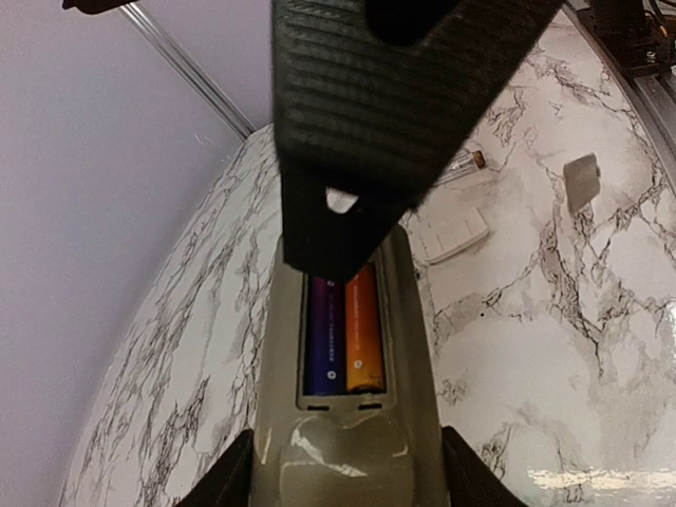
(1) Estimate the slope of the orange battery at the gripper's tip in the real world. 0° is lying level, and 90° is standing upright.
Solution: 1°
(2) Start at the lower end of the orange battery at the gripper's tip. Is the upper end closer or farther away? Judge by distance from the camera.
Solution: farther away
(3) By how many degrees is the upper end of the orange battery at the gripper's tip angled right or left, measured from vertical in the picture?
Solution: left by 3°
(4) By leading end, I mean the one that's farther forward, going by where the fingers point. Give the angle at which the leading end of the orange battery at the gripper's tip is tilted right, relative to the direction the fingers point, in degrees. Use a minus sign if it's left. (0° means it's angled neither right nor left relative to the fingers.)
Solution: -1
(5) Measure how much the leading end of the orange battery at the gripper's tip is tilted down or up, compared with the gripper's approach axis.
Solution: up by 23°
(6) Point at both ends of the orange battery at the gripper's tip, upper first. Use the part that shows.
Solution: (359, 263) and (366, 392)
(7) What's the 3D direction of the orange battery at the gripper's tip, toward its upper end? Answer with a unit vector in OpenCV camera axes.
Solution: [0.00, -0.72, 0.69]
